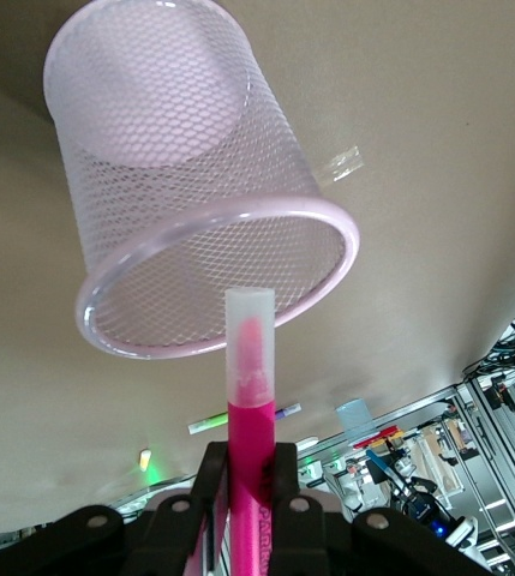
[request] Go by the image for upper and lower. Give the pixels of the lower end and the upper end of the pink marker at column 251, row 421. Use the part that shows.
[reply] column 252, row 575 and column 251, row 288
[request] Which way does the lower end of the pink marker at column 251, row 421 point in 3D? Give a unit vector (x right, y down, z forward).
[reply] [0.00, 1.00, 0.04]
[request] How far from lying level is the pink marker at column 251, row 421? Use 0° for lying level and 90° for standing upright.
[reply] 56°
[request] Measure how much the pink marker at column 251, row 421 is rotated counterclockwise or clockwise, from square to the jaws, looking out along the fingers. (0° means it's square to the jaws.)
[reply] 1° clockwise
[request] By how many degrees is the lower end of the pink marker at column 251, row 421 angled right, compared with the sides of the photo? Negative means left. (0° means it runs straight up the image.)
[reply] 0
